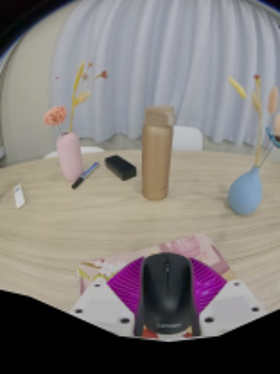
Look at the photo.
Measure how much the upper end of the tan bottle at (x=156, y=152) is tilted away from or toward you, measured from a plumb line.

0 deg

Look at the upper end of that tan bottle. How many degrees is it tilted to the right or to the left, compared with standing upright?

2 deg left

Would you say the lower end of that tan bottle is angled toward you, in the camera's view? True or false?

False

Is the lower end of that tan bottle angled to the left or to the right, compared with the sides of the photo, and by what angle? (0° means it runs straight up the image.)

2 deg left

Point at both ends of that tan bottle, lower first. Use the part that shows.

(x=155, y=199) and (x=159, y=105)

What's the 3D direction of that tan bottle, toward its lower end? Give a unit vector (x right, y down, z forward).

[0.04, 0.81, 0.59]

